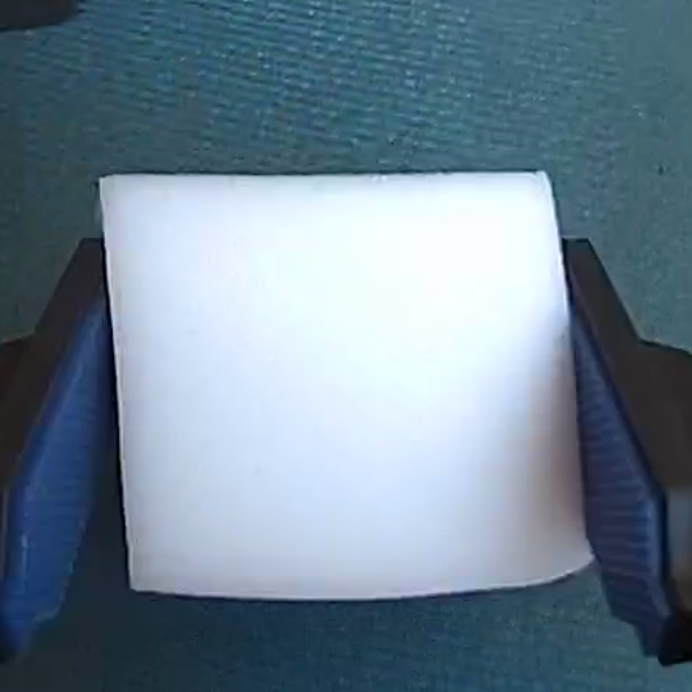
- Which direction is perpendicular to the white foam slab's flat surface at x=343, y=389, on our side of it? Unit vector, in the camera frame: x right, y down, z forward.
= x=0.05, y=-0.13, z=-0.99
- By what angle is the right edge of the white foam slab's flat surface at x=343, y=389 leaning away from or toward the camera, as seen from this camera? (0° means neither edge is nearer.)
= Away by 3 degrees.
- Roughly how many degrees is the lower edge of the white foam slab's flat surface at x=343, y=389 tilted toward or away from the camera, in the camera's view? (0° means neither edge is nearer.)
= Toward by 5 degrees.
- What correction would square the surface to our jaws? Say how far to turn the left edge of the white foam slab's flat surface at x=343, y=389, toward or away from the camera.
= Turn it away from the camera by 2 degrees.
